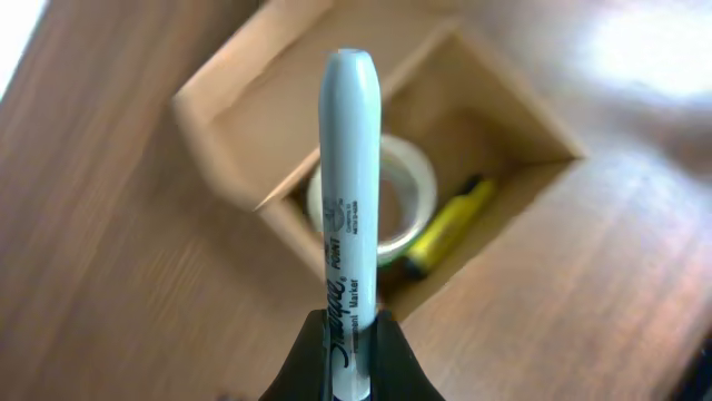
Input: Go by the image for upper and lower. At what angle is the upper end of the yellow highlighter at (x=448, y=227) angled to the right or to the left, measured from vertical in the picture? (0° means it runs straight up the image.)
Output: 40° to the right
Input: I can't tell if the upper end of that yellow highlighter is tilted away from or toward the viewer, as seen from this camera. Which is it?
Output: away from the viewer
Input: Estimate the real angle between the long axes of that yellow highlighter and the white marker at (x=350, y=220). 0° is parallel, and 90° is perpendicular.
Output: 58°
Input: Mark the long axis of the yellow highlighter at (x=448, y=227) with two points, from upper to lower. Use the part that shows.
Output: (x=488, y=179) and (x=409, y=274)
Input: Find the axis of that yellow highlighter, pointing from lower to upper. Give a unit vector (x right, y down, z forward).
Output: x=0.66, y=-0.67, z=0.34
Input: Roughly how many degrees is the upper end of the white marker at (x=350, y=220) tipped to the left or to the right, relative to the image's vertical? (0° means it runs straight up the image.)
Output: 0°
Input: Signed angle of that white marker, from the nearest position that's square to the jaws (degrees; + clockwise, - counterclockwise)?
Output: 0
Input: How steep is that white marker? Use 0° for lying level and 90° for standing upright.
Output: 15°
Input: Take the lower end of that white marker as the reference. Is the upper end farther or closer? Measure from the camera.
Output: closer
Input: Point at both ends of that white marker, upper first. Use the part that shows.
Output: (x=352, y=49) and (x=349, y=400)
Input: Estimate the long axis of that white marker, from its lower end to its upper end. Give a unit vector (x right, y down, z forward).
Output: x=0.01, y=-0.95, z=-0.31
